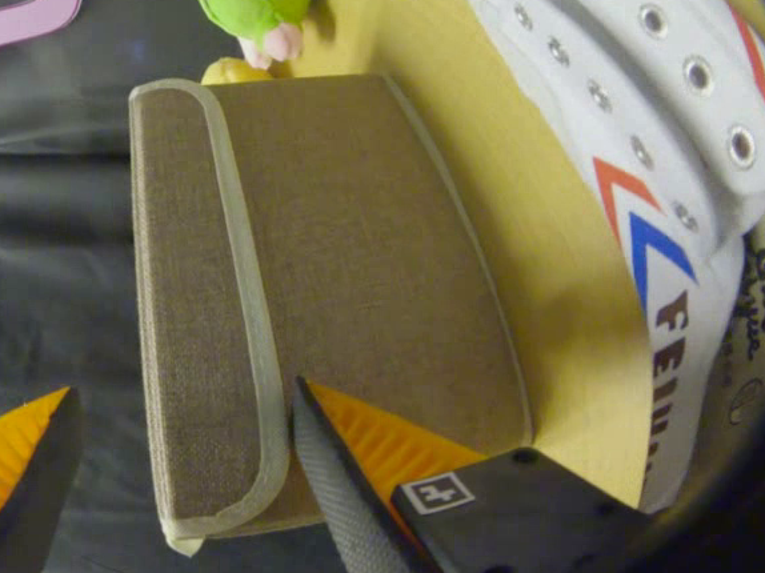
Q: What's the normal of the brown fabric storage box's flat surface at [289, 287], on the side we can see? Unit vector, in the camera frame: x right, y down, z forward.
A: [0.40, -0.36, -0.84]
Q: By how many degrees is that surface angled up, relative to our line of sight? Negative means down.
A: 21
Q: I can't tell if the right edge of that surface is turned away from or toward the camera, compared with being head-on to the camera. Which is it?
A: away
